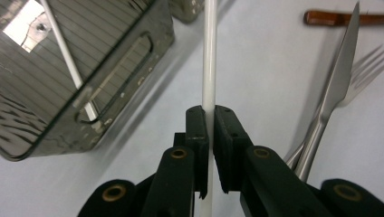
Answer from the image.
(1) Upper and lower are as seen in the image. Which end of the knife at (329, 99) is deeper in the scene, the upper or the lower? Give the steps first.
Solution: Ends: upper (366, 2); lower (298, 179)
Axis, lower to upper (right, down, forward): (0.40, -0.91, 0.07)
Result: Upper
